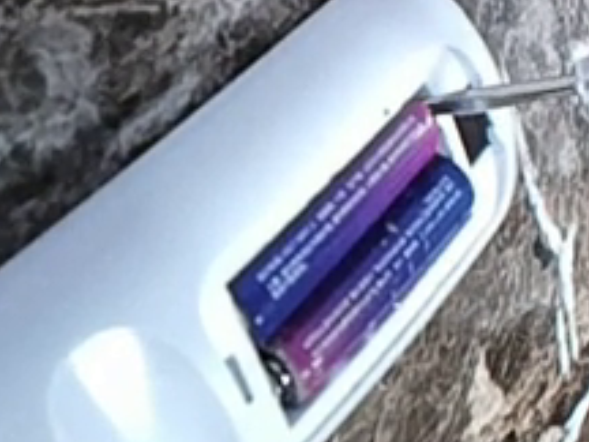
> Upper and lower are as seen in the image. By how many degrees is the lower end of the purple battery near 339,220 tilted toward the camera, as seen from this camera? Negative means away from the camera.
39
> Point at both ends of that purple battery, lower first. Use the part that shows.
239,320 and 436,116
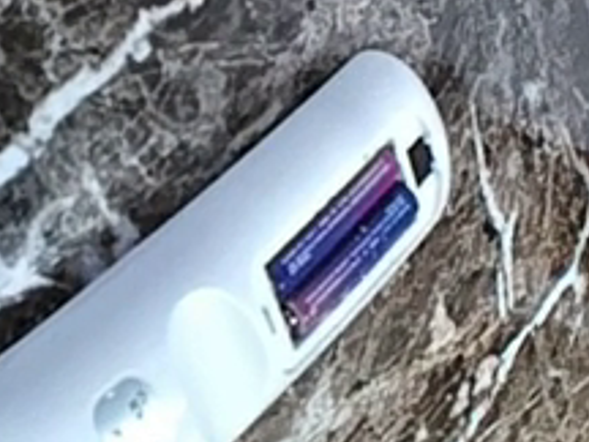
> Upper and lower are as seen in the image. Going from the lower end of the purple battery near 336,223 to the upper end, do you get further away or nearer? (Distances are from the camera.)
further away
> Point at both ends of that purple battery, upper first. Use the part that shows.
399,156 and 271,287
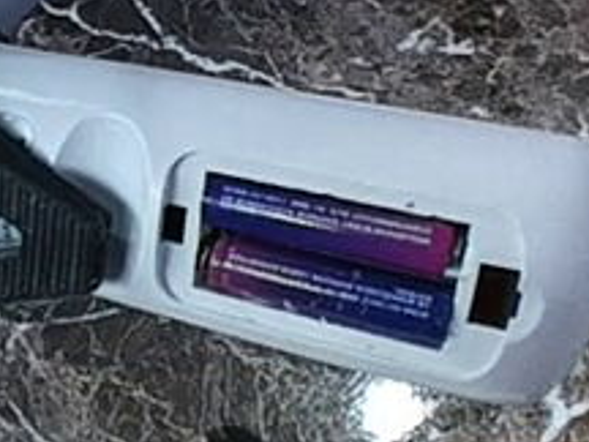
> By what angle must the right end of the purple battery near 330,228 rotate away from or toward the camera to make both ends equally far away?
turn it 9° away from the camera
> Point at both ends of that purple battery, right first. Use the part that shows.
460,254 and 201,201
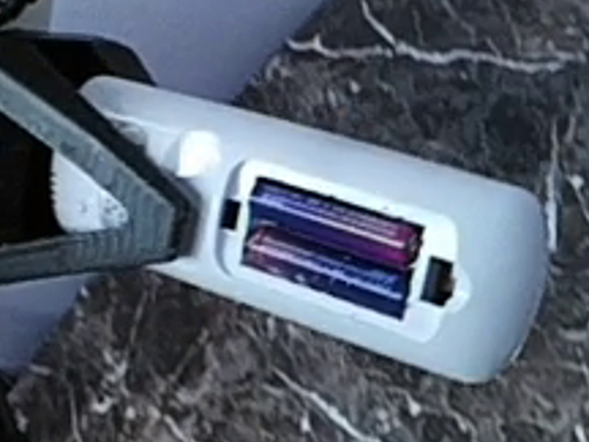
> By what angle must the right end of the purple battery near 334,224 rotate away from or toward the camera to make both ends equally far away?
turn it 28° away from the camera
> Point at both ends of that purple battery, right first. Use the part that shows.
418,253 and 250,196
